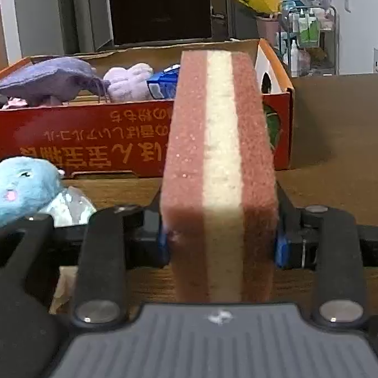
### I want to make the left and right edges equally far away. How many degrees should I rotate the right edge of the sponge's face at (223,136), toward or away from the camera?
0 degrees

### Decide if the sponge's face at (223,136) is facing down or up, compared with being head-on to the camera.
Up

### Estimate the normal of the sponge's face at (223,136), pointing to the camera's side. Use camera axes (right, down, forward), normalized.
(-0.05, -0.73, -0.69)

